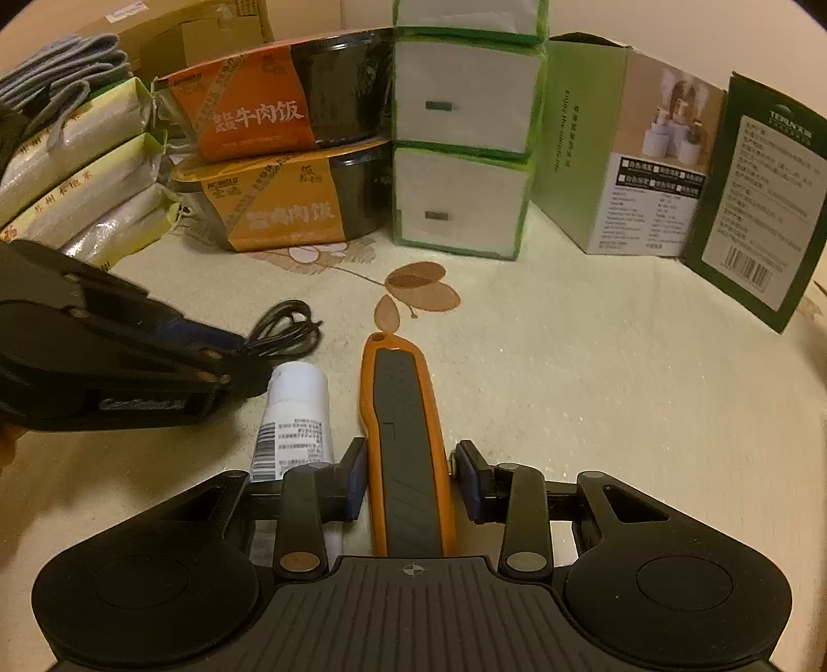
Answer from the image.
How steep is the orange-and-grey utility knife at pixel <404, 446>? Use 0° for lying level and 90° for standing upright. 1°
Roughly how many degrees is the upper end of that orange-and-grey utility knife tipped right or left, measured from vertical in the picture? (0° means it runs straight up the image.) 8° left
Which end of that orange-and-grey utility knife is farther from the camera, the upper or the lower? Upper
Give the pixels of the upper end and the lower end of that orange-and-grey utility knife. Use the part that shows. <389, 331> and <421, 560>
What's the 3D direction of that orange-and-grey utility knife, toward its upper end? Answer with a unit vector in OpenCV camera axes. [-0.13, -0.66, 0.74]
